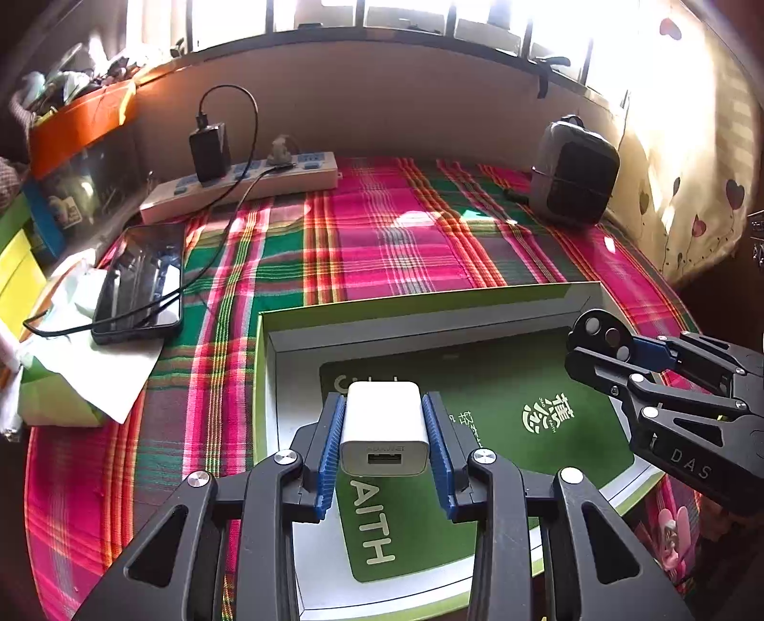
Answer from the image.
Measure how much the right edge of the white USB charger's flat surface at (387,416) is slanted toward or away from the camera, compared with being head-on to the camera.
1 degree toward the camera.

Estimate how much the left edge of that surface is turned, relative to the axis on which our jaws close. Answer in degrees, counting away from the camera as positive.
2

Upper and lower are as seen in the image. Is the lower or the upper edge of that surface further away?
The upper edge.

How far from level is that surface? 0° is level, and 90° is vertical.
23 degrees.

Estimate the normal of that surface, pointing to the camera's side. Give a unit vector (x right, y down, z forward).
x=-0.02, y=-0.91, z=-0.42

